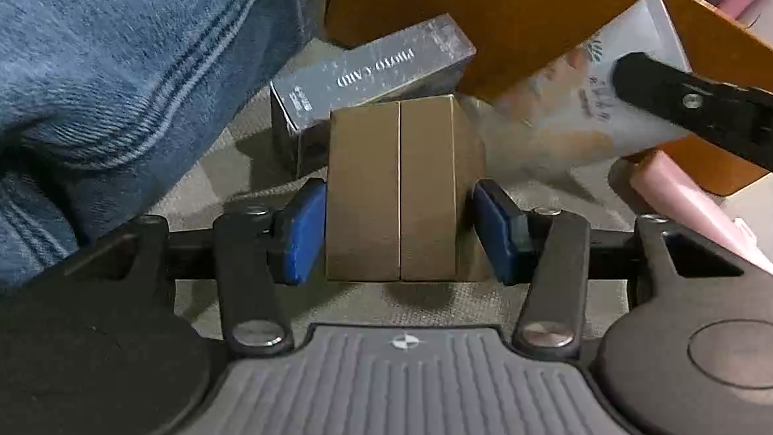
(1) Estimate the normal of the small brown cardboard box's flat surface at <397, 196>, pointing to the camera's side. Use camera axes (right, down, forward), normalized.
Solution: x=-0.25, y=-0.14, z=-0.96
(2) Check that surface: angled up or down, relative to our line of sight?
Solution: Up.
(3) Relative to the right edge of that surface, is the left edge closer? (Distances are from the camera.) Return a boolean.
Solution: False
